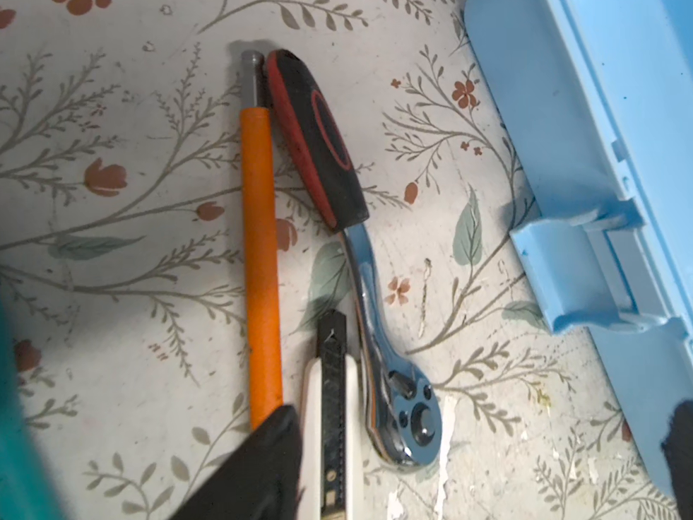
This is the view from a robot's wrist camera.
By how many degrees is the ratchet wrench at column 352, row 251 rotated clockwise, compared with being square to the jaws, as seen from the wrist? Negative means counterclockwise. -19
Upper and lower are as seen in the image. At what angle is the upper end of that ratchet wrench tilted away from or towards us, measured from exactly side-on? Towards us by 7 degrees
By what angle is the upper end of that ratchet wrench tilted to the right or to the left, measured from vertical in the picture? To the left by 17 degrees
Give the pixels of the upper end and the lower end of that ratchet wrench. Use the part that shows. column 290, row 47 and column 420, row 469
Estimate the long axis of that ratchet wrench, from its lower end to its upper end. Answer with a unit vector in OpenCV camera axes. x=-0.33, y=-0.94, z=-0.12
